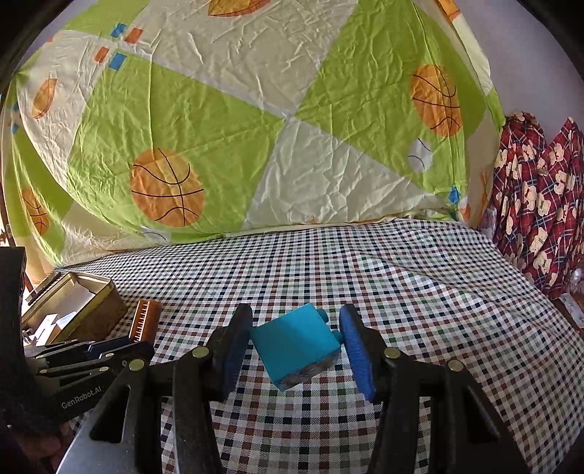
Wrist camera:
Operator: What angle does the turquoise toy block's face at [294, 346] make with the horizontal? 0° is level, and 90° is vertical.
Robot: 17°.
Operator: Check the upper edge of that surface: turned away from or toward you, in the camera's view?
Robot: Away.
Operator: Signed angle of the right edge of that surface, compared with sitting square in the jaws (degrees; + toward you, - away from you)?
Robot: 1
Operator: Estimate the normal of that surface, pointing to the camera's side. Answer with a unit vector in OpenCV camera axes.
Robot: [-0.03, -0.75, -0.66]
